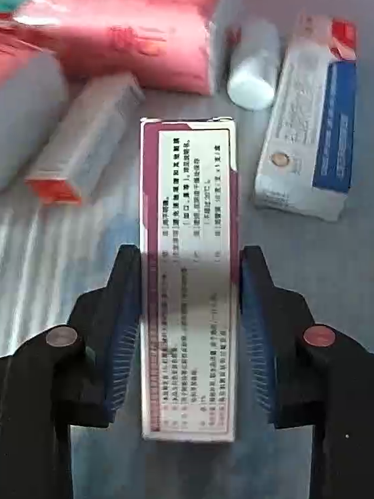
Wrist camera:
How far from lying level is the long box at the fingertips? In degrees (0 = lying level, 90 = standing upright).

22°

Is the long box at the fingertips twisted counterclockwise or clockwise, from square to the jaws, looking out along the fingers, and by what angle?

1° clockwise

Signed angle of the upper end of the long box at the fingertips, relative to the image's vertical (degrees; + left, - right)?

-1

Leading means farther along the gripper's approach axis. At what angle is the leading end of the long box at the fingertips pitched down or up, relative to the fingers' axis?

57° up

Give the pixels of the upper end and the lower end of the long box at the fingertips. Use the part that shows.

(192,118) and (187,443)

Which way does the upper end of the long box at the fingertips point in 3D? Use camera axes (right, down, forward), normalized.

[0.02, -1.00, 0.08]

